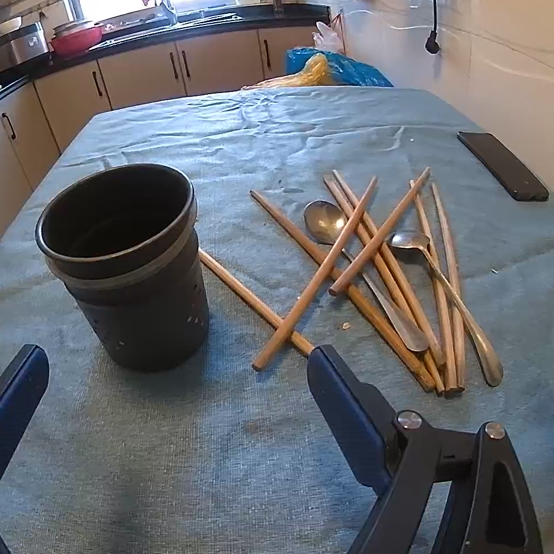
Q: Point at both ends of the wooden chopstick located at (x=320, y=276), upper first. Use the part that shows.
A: (x=376, y=177) and (x=255, y=370)
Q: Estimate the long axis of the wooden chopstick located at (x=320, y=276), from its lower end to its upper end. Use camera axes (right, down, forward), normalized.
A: x=0.49, y=-0.63, z=0.60
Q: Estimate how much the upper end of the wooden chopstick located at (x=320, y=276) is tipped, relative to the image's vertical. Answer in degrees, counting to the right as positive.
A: 32
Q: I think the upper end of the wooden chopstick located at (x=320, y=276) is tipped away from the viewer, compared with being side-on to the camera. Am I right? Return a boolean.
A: True
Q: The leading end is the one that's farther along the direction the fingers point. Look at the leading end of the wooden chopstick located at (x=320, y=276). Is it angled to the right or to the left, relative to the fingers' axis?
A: Right.
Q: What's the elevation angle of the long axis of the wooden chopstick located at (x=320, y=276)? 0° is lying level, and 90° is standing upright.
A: 0 deg.
